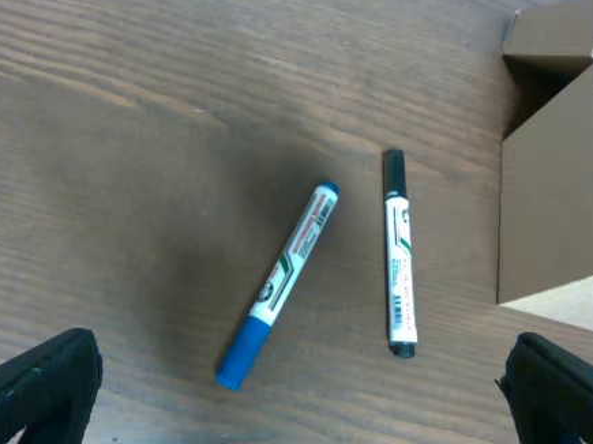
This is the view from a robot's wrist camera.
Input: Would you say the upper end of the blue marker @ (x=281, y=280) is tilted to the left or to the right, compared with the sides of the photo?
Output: Right.
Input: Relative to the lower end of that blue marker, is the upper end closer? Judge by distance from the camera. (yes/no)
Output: No.
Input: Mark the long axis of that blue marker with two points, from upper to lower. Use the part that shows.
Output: (x=332, y=182) and (x=225, y=386)
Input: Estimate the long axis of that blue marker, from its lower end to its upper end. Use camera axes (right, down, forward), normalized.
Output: x=0.44, y=-0.82, z=0.37
